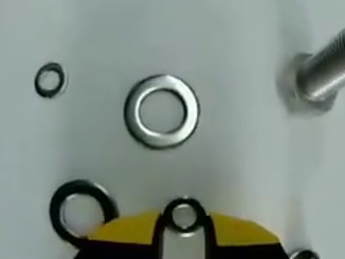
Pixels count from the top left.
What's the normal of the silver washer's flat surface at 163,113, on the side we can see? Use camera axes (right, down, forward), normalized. x=-0.01, y=-0.12, z=-0.99
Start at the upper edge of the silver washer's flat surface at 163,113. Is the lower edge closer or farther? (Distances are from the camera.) Closer
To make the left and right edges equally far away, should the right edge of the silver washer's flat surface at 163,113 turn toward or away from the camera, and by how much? Turn it away from the camera by 3°
